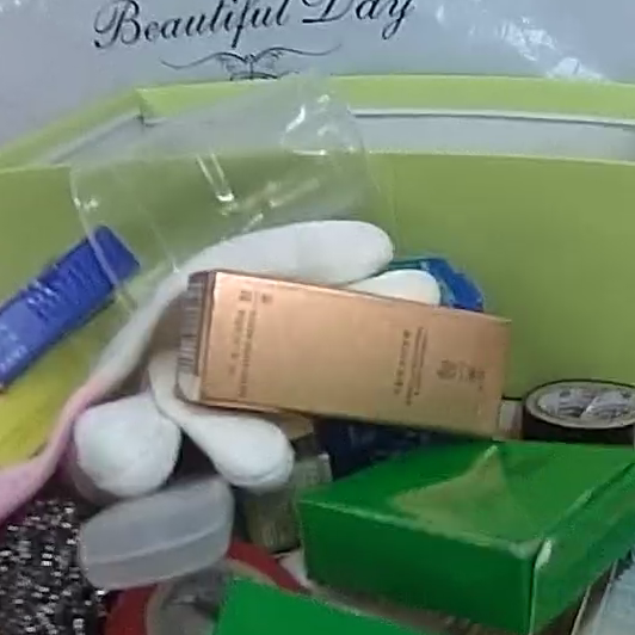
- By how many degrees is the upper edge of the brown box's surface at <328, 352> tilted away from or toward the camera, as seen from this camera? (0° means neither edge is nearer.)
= Away from the camera by 6 degrees.
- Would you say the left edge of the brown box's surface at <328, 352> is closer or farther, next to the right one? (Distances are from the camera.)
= Closer.
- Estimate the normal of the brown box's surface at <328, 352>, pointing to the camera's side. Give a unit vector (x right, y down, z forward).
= (0.22, -0.14, -0.96)
